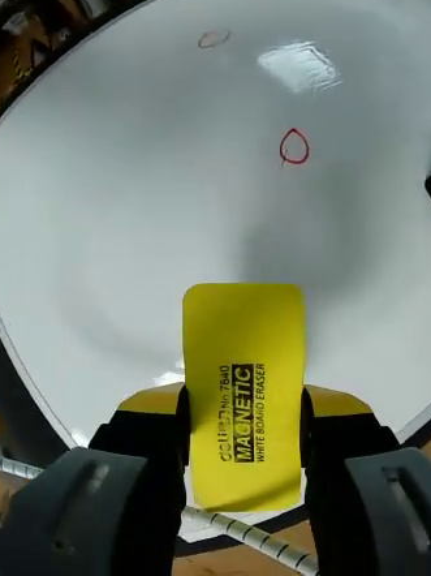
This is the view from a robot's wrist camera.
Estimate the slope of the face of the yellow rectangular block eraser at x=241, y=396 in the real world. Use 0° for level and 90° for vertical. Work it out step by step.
Normal (right, down, forward): (-0.10, -0.13, -0.99)
Up: (-0.15, 0.05, -0.99)
Result: 11 degrees.
